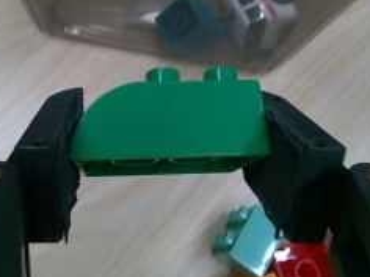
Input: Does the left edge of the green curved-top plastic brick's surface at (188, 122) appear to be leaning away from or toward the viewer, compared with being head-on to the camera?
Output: toward
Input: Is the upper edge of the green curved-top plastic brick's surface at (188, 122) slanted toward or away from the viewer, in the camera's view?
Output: away
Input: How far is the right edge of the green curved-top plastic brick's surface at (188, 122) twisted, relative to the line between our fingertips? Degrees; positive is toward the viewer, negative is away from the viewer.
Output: 0
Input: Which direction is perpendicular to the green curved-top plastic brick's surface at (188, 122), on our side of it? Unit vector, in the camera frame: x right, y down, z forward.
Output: (0.14, -0.25, -0.96)
